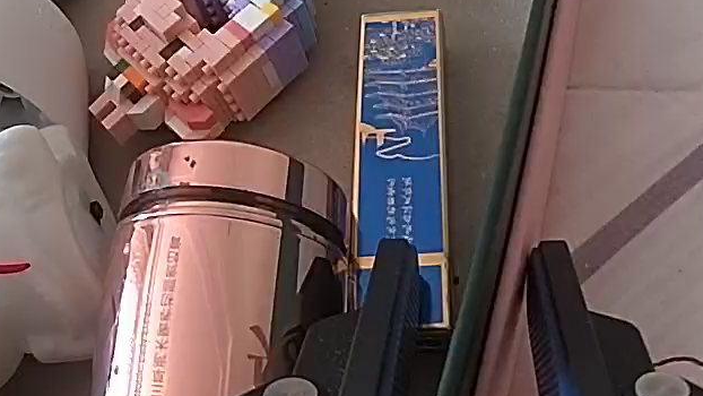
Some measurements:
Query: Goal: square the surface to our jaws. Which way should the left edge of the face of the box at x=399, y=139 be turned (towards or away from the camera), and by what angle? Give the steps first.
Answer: Normal (right, down, forward): (-0.16, -0.45, -0.88)
Line between the fingertips: (0.99, 0.01, -0.16)
Result: turn it 2 degrees towards the camera
